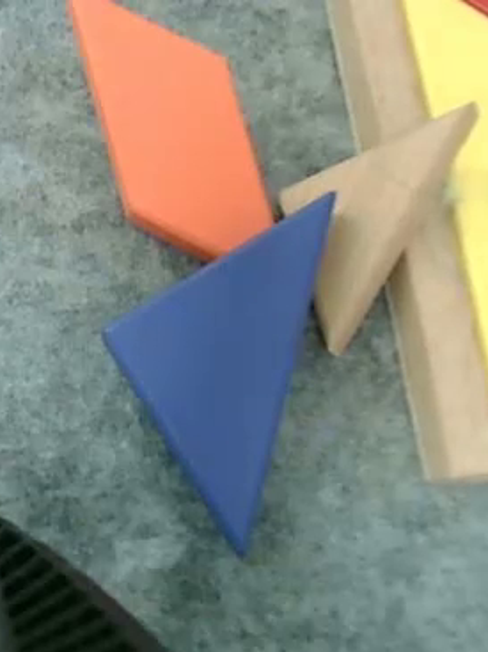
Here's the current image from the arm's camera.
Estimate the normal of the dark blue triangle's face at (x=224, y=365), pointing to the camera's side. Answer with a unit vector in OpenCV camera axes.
x=0.16, y=-0.18, z=-0.97
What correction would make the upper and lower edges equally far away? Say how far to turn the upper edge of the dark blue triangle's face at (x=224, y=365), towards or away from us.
turn it towards us by 8 degrees
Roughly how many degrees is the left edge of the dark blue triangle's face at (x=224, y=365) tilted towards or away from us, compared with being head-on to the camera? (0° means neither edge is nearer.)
towards us by 8 degrees
